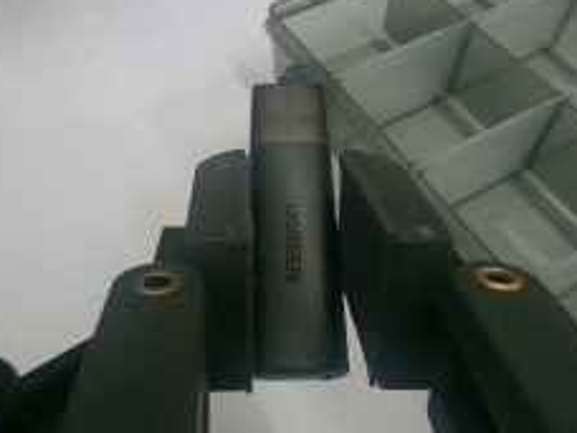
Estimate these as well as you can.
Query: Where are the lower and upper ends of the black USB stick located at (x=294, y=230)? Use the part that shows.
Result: (x=299, y=378) and (x=288, y=85)
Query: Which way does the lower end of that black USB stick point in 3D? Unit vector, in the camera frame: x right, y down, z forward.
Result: [0.03, 0.86, -0.50]
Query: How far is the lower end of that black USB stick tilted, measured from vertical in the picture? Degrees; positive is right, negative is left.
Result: 2
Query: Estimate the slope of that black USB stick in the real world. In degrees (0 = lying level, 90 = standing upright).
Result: 2 degrees
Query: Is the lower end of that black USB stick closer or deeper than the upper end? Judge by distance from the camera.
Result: closer
